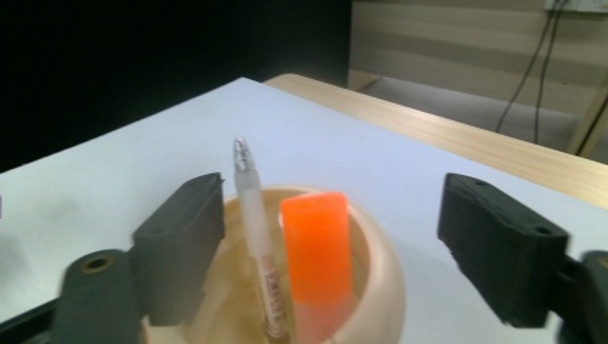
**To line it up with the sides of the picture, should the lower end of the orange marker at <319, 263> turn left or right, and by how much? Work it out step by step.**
Ends: lower <326, 342>; upper <313, 194>
Result: turn it left by 5 degrees

